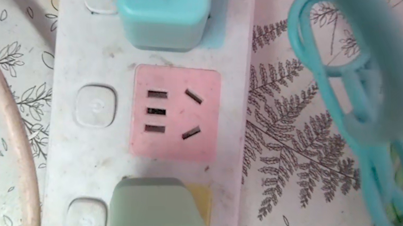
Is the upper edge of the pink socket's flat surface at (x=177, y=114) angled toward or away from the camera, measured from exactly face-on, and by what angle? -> Toward by 3°
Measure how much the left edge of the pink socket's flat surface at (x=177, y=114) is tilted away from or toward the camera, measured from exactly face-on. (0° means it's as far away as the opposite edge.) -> Toward by 3°
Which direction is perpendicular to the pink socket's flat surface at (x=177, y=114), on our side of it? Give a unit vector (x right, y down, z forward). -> (0.11, 0.05, -0.99)
